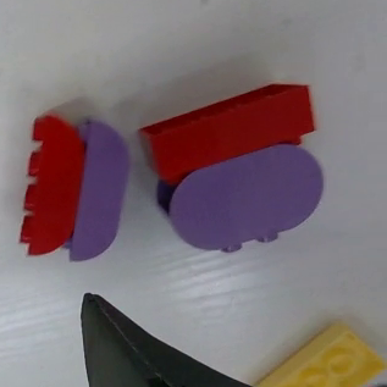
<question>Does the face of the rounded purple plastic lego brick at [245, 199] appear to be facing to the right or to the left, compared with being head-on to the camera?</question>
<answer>right</answer>
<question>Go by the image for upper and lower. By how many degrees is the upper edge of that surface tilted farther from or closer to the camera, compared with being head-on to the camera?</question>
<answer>14° closer</answer>
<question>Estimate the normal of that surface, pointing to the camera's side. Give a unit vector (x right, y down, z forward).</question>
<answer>(0.25, 0.22, -0.94)</answer>
